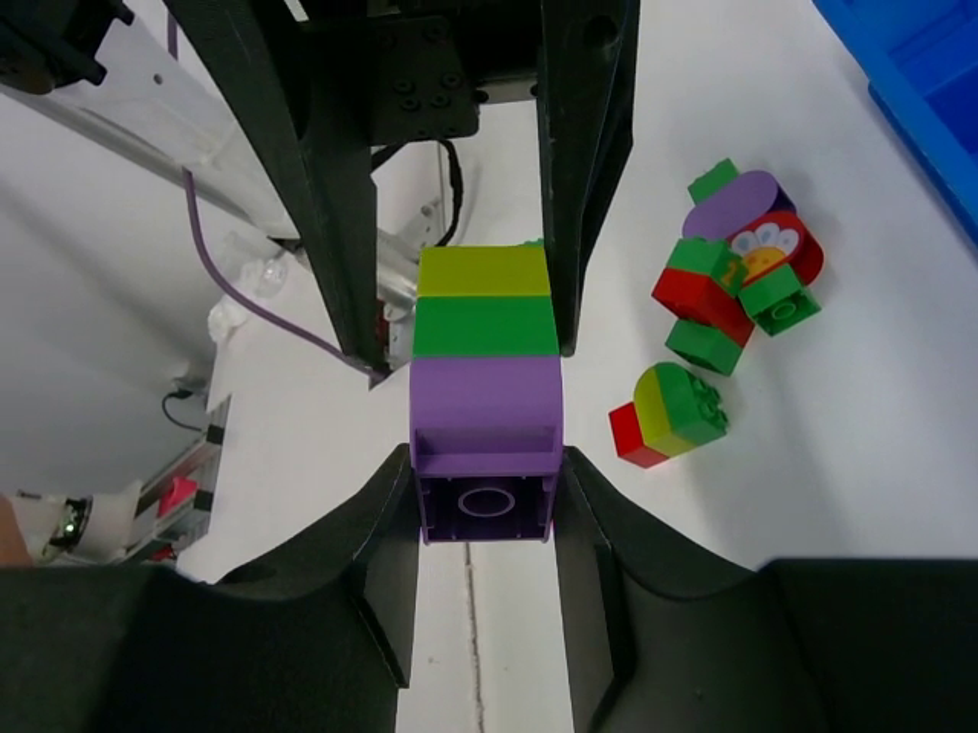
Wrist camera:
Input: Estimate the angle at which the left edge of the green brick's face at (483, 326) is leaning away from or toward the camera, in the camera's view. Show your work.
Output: Normal (right, down, forward): [0.00, -0.62, -0.78]
Result: 0°
